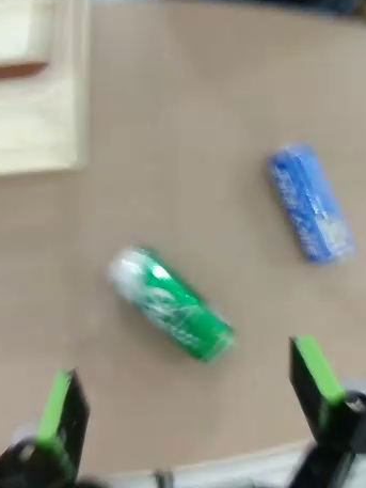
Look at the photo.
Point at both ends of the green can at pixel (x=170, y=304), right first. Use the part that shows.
(x=223, y=353) and (x=118, y=254)

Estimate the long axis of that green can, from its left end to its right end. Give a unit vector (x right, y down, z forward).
[0.72, 0.69, 0.02]

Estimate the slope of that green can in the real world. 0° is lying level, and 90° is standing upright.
3°

